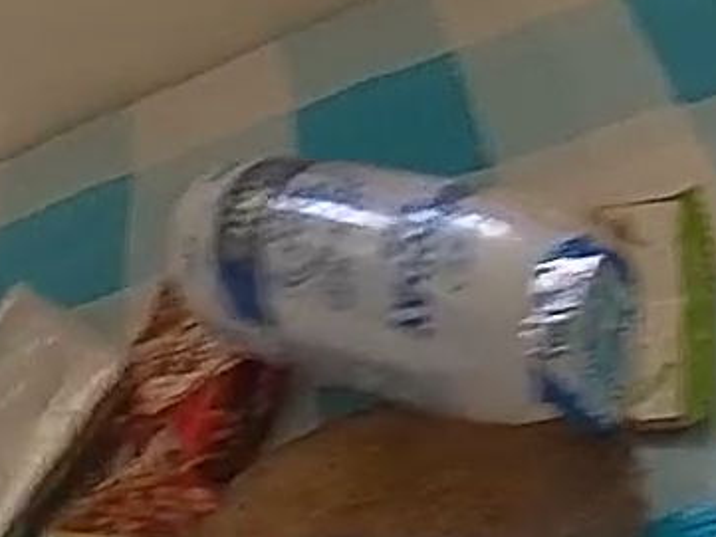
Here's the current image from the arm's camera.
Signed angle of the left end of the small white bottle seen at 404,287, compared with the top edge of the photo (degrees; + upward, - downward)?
14
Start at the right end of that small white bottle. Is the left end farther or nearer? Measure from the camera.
Farther.
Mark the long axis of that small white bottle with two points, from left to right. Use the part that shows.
170,237 and 631,351
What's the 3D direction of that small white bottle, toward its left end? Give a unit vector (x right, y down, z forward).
[-0.83, -0.15, 0.54]
